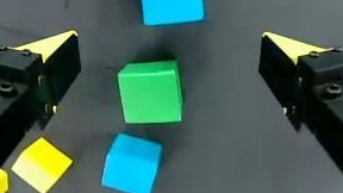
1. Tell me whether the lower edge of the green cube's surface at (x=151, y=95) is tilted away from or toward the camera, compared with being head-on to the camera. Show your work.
Normal (right, down, forward): [-0.08, 0.36, -0.93]
Result: Away from the camera.
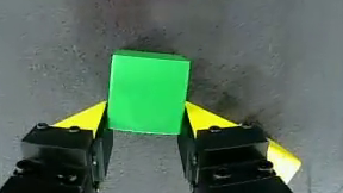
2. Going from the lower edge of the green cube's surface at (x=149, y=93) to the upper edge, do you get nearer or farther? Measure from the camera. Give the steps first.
Normal (right, down, forward): [0.06, 0.34, -0.94]
Result: Nearer.
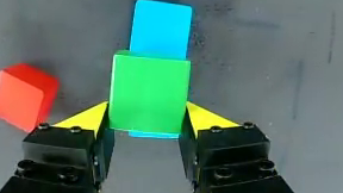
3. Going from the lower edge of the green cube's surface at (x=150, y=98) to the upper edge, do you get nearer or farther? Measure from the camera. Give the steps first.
Normal (right, down, forward): [0.09, 0.18, -0.98]
Result: Nearer.
